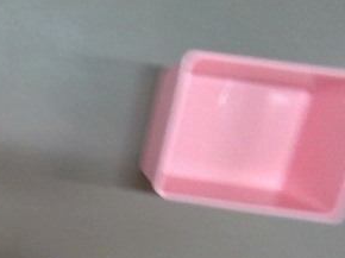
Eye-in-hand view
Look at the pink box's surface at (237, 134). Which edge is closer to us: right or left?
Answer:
left
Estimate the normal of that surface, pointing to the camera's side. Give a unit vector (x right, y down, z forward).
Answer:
[0.35, 0.11, -0.93]
